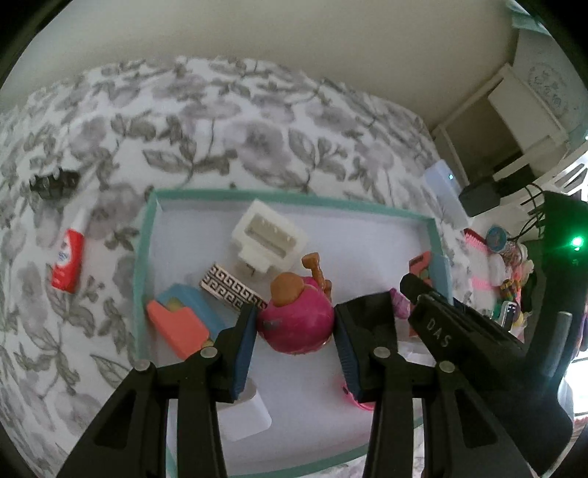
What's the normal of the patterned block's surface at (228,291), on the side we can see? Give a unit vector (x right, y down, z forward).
x=0.30, y=-0.35, z=-0.89
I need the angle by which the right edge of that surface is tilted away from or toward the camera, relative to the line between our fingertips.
away from the camera by 16°
